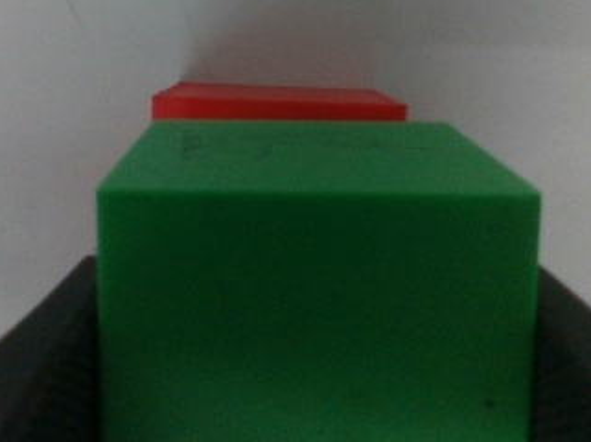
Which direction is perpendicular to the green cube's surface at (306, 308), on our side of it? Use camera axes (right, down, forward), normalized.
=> (0.06, 0.22, -0.97)
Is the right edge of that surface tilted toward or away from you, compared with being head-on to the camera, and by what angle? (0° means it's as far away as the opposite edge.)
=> 5° away
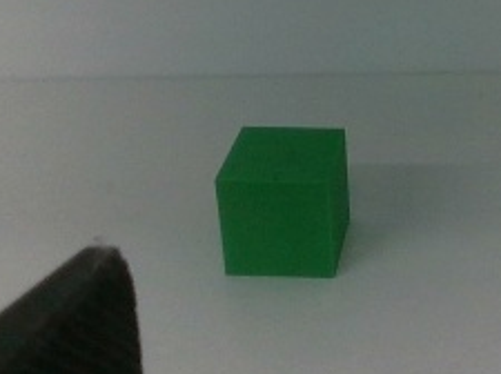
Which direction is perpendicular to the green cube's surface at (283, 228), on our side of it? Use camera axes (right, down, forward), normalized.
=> (-0.20, 0.52, -0.83)
